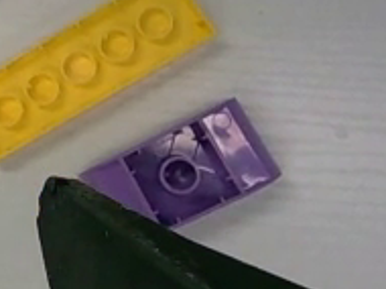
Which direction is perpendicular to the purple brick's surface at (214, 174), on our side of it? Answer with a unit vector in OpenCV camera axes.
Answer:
(0.06, -0.08, -1.00)
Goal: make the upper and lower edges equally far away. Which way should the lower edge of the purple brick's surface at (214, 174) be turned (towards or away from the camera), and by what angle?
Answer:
Turn it away from the camera by 2 degrees
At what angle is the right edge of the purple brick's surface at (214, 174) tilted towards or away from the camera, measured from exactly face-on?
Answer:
Away from the camera by 5 degrees
